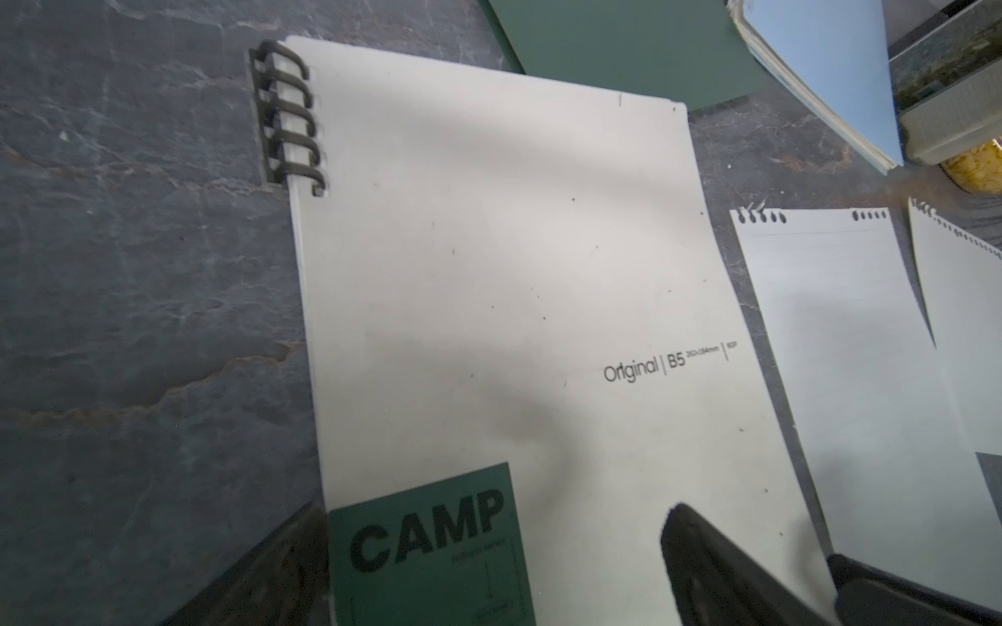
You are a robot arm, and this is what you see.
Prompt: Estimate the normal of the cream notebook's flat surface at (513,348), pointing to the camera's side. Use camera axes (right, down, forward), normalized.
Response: (0.36, -0.25, -0.90)

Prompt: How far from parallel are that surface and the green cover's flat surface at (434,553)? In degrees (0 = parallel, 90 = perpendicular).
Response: 2 deg.

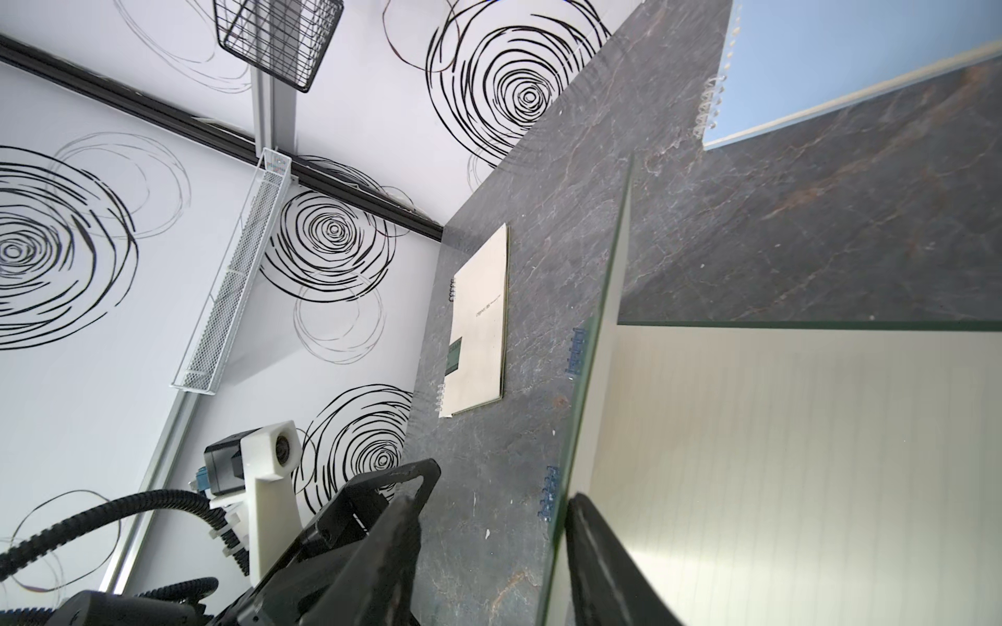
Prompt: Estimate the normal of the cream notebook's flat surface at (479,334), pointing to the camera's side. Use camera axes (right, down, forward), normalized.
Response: (-0.84, -0.28, -0.47)

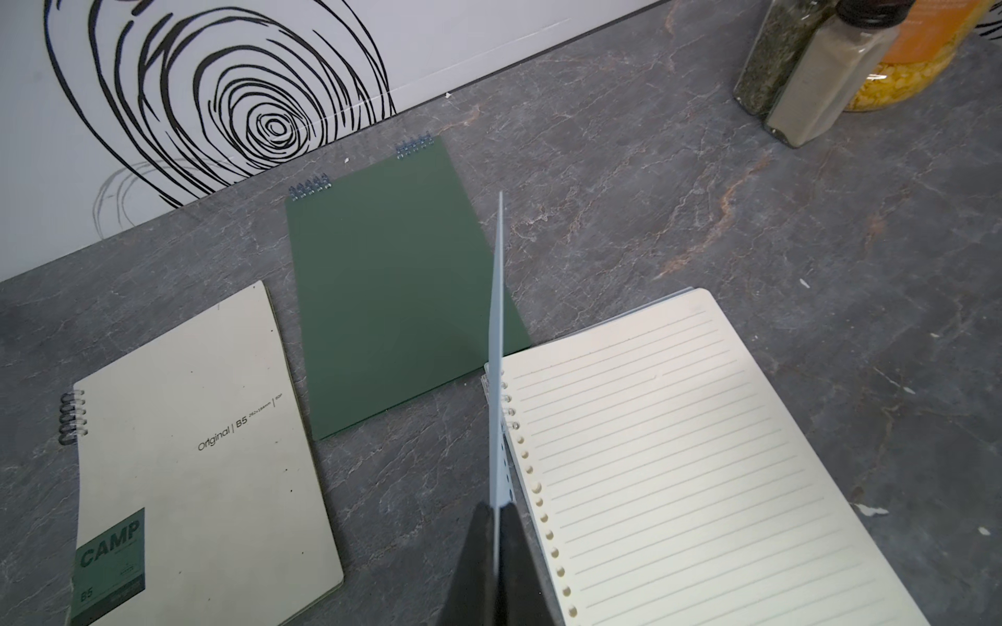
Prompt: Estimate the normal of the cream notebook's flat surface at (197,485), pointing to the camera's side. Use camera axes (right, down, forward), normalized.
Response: (-0.13, -0.44, -0.89)

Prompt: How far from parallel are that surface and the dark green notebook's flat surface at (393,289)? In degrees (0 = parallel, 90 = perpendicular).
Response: 0 deg.

